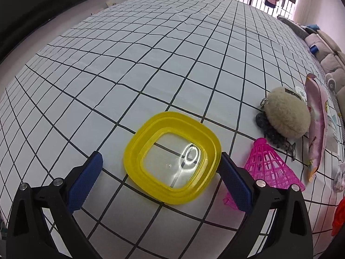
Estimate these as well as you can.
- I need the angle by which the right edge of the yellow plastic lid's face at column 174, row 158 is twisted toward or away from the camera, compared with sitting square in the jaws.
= toward by 3 deg
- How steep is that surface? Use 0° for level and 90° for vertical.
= 0 deg
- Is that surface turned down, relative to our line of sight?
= nope
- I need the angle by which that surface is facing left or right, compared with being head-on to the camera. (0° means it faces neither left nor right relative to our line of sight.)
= right by 3 deg
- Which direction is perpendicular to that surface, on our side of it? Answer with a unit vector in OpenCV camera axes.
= x=0.04, y=-0.45, z=-0.89
